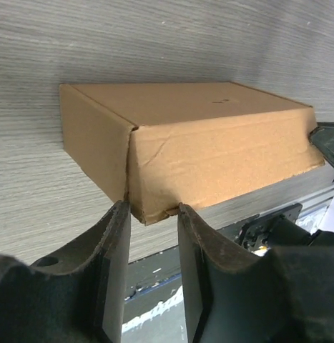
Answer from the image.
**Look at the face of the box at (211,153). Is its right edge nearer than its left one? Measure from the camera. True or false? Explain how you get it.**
Normal (right, down, forward): [0.60, 0.08, -0.80]
Result: false

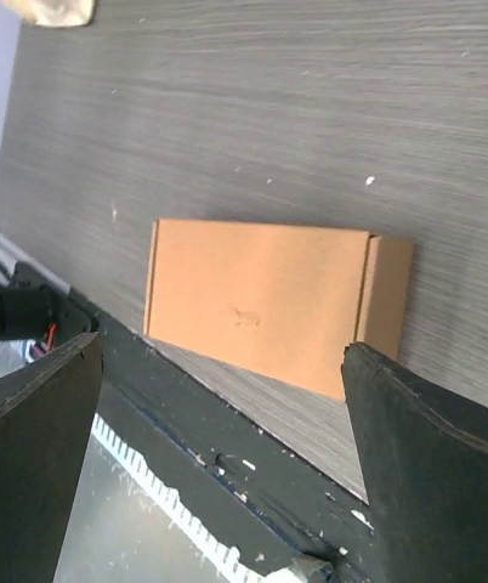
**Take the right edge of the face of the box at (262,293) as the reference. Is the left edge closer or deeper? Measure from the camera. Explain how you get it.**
Normal (right, down, forward): [-0.65, 0.00, -0.76]
Result: deeper

